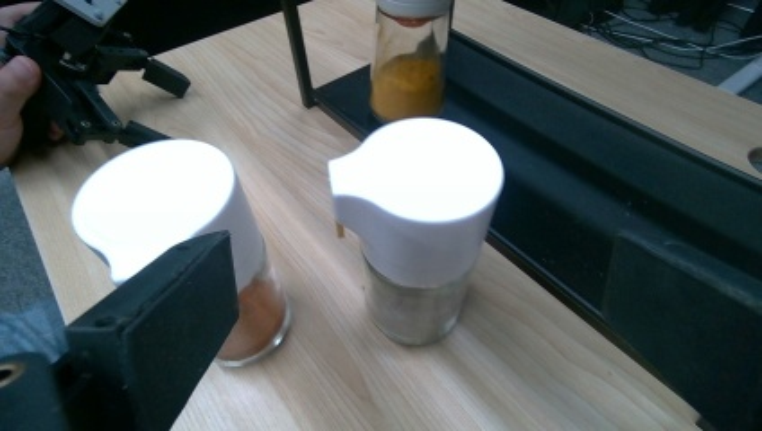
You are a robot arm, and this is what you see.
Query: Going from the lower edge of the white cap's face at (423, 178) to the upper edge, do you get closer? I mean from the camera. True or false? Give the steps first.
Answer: Normal (right, down, forward): (0.00, -0.60, -0.80)
Result: False
